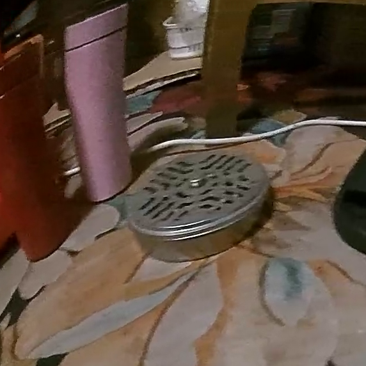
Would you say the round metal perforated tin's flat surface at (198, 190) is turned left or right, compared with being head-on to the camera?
left
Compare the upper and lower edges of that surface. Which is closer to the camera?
the lower edge
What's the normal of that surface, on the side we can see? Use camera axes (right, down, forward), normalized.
[-0.17, -0.85, -0.50]
